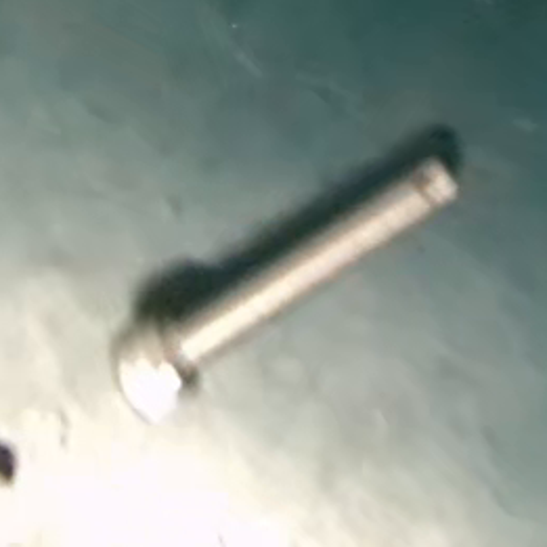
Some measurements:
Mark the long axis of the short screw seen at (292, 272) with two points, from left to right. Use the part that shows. (117, 383) and (455, 171)
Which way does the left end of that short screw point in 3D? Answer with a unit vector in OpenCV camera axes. x=-0.83, y=0.46, z=0.32
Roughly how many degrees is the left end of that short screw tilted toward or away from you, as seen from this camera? away by 18°
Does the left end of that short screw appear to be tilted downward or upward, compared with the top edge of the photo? down
